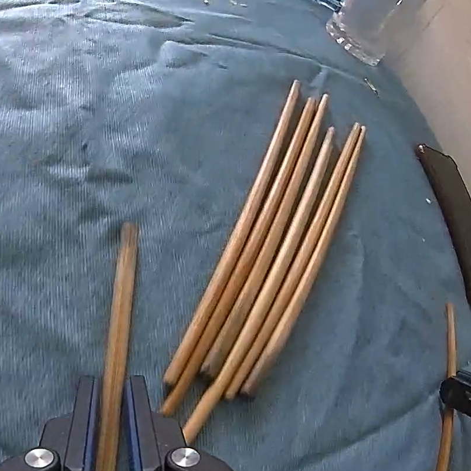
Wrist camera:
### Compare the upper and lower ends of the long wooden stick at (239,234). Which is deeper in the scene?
upper

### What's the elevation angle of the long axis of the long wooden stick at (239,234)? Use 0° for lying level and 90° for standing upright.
0°

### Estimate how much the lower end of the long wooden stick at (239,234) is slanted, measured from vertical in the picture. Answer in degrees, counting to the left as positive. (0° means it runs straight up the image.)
24

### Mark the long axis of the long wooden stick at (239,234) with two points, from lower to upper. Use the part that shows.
(166,384) and (299,81)

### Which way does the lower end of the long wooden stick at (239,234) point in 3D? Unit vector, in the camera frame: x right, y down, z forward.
x=-0.34, y=0.72, z=-0.61

